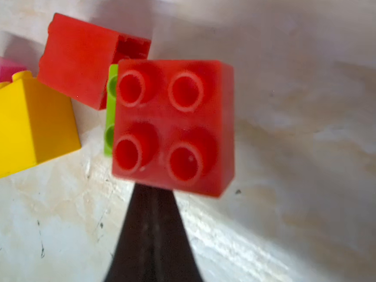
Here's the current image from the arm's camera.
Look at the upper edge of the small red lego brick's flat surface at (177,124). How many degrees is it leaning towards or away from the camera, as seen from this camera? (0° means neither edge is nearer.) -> Towards by 6 degrees.
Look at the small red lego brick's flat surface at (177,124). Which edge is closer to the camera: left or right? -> Right.
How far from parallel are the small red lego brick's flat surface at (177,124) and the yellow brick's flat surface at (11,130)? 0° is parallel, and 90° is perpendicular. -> 2 degrees.
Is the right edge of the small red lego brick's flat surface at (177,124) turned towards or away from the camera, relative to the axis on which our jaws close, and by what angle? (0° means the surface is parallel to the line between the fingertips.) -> Towards by 24 degrees.
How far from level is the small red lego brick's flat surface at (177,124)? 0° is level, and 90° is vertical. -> 2 degrees.
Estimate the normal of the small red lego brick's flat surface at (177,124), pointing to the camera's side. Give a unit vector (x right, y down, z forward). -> (-0.30, 0.14, -0.94)
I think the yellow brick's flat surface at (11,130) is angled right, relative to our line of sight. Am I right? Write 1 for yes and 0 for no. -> 0
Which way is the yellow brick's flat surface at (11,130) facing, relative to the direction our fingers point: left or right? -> Left.
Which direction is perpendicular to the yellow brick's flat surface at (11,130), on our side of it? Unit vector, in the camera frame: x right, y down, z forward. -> (-0.31, 0.18, -0.93)
